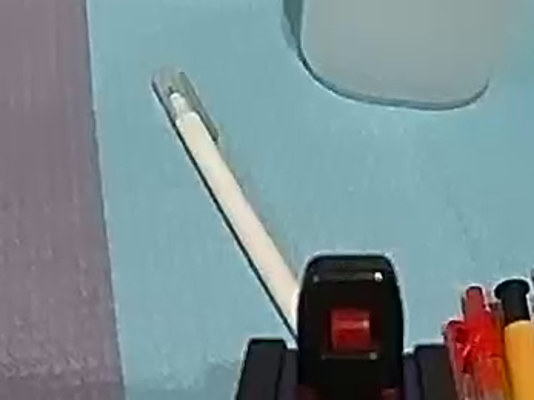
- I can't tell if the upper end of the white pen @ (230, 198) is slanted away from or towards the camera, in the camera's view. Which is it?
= Away
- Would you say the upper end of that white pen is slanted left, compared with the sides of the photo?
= Yes
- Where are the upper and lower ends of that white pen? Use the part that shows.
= (162, 71) and (300, 323)
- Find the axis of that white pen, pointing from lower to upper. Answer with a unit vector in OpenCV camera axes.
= (-0.42, -0.73, 0.54)
